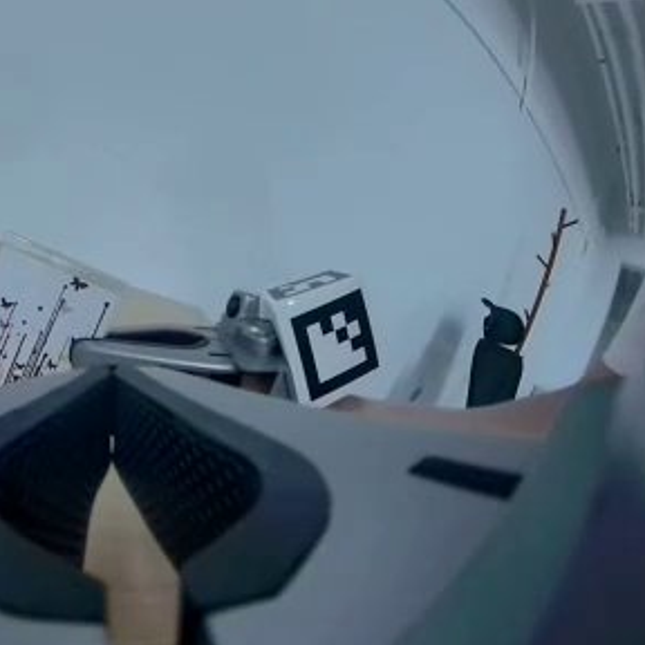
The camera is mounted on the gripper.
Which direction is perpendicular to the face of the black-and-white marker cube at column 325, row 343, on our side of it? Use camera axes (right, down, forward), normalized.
(0.53, 0.12, -0.84)
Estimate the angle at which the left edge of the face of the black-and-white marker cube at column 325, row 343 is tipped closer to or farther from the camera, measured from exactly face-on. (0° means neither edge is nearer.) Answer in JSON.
{"direction": "closer", "degrees": 33}
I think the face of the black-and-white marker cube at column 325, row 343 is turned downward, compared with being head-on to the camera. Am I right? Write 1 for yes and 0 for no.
1
